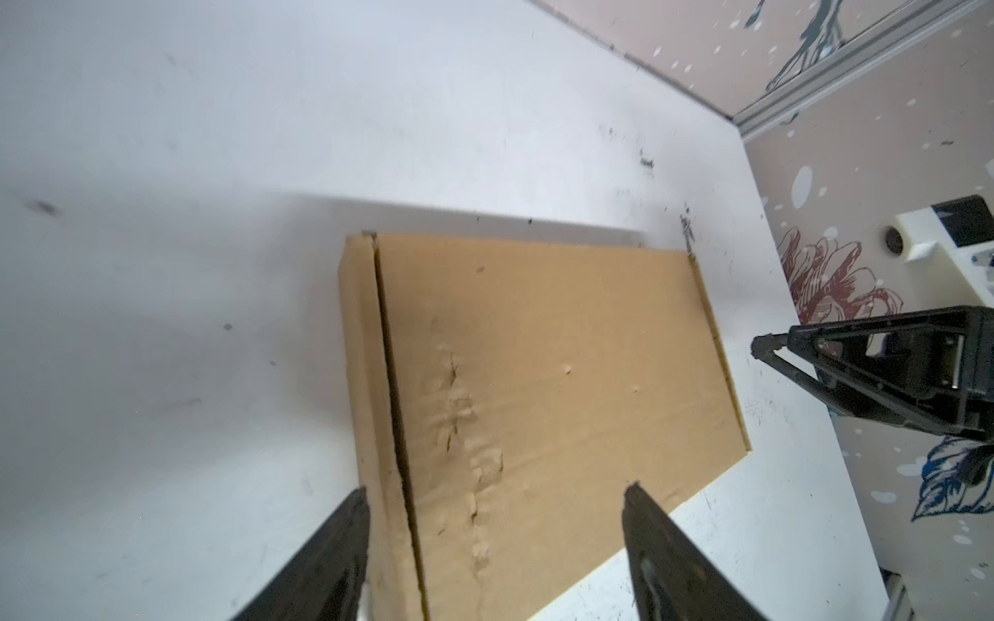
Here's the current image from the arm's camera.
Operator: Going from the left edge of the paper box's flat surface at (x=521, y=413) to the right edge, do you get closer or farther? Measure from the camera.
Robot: Farther
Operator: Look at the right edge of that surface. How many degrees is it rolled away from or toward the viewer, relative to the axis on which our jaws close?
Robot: Away by 32 degrees
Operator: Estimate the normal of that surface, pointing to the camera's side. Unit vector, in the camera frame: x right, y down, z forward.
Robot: [0.54, -0.26, -0.80]
